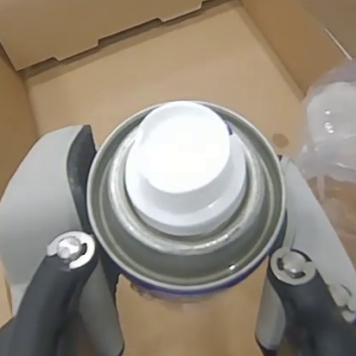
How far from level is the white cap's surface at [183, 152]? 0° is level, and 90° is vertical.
9°
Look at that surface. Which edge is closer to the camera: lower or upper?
lower
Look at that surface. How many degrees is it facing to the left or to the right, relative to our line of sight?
left by 4°
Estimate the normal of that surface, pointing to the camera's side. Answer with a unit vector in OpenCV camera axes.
(-0.08, -0.31, -0.95)
